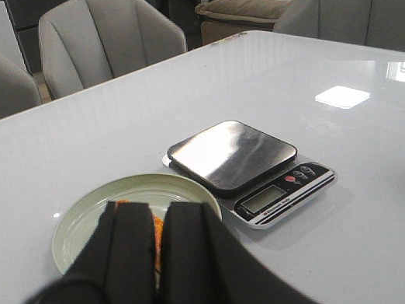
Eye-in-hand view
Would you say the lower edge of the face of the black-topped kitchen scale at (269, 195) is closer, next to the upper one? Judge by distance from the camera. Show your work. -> Normal (right, down, forward): [-0.02, -0.80, -0.60]
Result: yes
